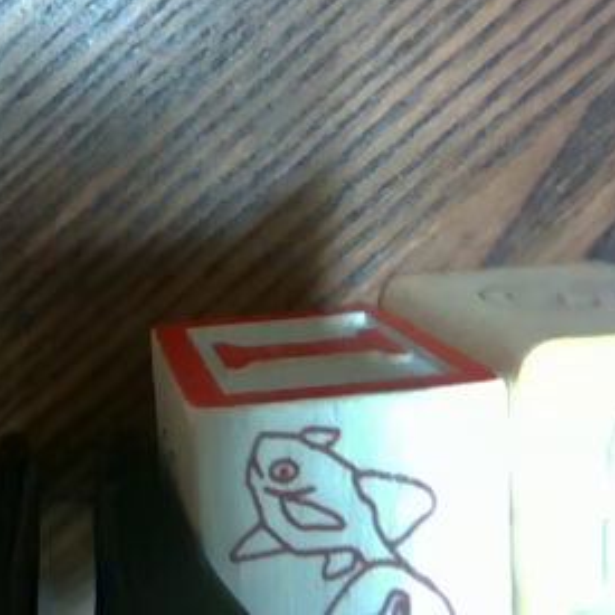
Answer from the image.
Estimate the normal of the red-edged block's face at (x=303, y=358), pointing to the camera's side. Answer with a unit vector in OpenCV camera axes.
x=-0.03, y=-0.96, z=-0.27

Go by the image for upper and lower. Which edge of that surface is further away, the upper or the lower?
Upper

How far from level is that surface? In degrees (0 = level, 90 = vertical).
89 degrees

